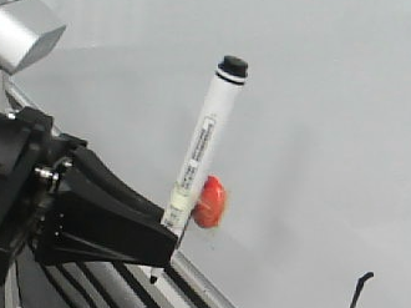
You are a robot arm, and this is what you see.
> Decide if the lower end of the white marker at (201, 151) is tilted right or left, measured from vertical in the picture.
left
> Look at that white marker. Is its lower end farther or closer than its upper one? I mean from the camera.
farther
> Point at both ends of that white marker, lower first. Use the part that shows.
(169, 239) and (236, 57)
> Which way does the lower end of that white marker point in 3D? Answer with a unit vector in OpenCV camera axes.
[-0.32, 0.86, 0.39]
